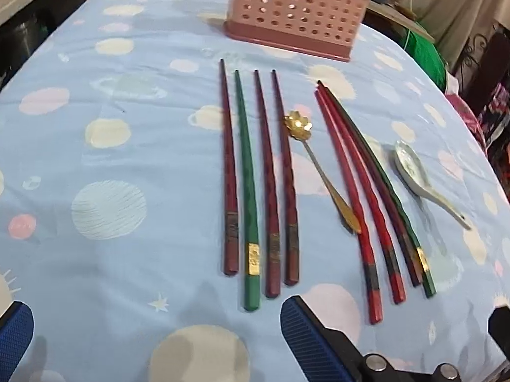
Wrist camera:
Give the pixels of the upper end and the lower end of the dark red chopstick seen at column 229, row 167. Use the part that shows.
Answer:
column 221, row 59 and column 231, row 275
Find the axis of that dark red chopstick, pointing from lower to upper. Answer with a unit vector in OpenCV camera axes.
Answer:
x=-0.07, y=-0.79, z=0.61
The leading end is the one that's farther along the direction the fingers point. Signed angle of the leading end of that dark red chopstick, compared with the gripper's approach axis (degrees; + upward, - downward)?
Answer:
42
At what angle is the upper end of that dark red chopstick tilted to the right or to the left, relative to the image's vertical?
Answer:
3° left.
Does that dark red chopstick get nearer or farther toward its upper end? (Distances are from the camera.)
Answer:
Farther.
